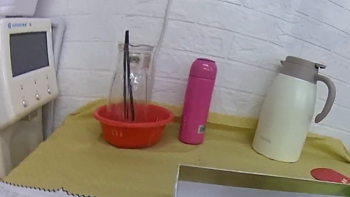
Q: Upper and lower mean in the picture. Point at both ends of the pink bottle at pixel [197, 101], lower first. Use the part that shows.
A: [190, 144] and [206, 58]
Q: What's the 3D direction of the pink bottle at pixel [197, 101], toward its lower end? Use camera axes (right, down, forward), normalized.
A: [-0.14, 0.98, 0.15]
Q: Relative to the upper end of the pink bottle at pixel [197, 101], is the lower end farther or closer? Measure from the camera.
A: farther
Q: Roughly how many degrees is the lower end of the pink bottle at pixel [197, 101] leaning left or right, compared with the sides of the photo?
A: 11 degrees left
